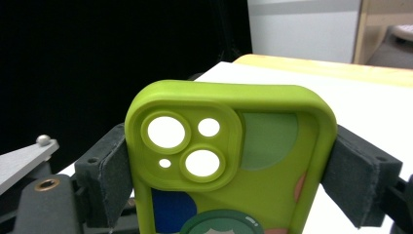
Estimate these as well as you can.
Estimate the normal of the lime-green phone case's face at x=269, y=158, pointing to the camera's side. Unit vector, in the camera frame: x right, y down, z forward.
(0.02, 0.35, -0.94)
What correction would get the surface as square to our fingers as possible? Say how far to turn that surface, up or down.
turn it up by 3 degrees
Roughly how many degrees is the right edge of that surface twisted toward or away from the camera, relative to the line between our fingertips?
away by 1 degree
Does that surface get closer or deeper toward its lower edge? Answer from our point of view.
deeper
